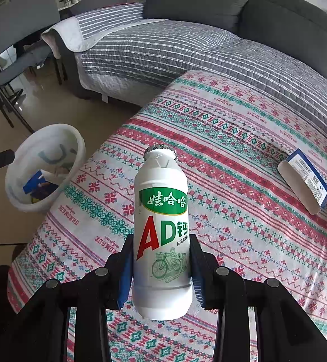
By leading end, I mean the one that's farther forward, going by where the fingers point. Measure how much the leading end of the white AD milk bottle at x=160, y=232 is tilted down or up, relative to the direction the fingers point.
Up by 58 deg.

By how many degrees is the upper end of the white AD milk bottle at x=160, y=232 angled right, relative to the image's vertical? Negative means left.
-1

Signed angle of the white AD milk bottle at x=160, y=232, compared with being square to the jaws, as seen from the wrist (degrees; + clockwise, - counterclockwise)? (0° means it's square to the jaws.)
-1

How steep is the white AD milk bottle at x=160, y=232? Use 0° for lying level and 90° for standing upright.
7 deg.

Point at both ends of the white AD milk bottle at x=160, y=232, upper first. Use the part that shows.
x=159, y=144 and x=162, y=320

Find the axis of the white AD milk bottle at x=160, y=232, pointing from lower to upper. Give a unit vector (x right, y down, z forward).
(-0.02, -0.93, 0.37)

